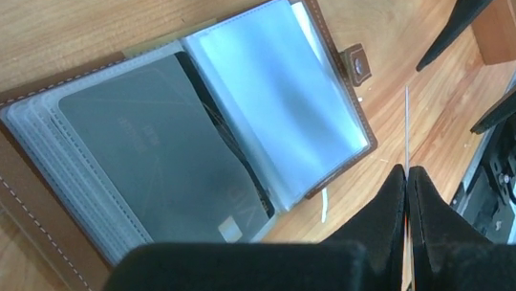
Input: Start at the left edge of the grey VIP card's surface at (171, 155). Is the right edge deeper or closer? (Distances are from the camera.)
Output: Deeper
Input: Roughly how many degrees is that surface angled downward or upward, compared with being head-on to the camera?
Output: 8° upward
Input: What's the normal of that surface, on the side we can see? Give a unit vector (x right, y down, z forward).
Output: x=0.66, y=-0.13, z=-0.74
